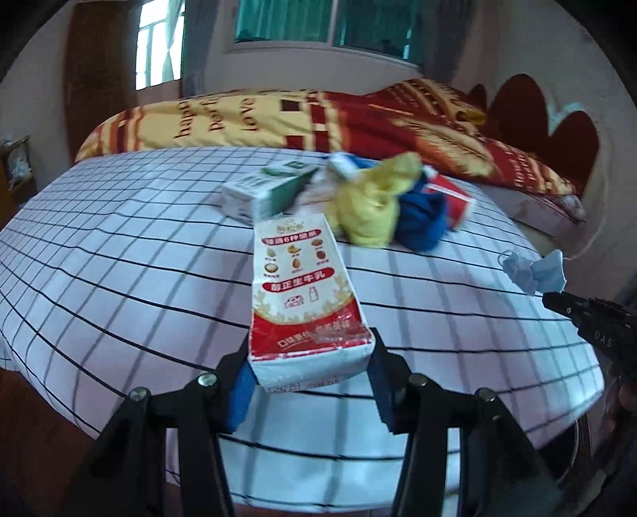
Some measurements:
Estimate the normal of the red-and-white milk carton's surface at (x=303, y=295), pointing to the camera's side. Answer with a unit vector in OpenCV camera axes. [-0.04, -0.75, -0.66]
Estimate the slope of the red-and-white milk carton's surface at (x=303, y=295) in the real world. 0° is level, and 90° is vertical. 9°.
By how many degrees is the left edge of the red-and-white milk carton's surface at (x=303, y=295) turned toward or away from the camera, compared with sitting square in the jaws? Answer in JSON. {"direction": "away", "degrees": 5}
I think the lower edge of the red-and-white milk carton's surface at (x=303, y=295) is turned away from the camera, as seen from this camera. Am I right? No.
